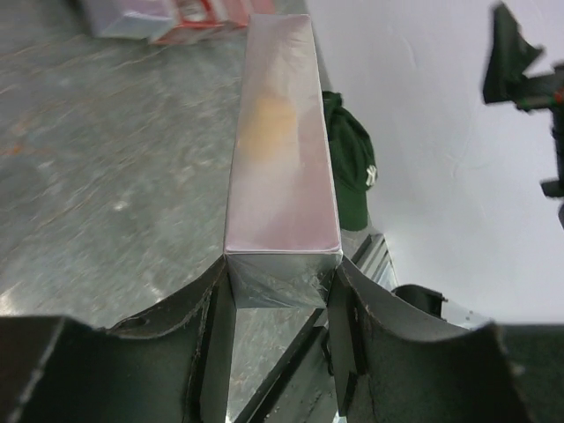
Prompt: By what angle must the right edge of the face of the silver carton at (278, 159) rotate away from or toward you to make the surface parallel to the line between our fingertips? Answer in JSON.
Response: {"turn": "toward", "degrees": 2}

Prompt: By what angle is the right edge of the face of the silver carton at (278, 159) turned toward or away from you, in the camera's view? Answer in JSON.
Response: {"direction": "away", "degrees": 2}

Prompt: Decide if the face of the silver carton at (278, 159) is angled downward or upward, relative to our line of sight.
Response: Up.

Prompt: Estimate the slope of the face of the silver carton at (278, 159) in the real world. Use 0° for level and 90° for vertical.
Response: 56°.

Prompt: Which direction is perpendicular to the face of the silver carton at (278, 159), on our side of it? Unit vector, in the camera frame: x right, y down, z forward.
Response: [0.02, -0.59, -0.81]

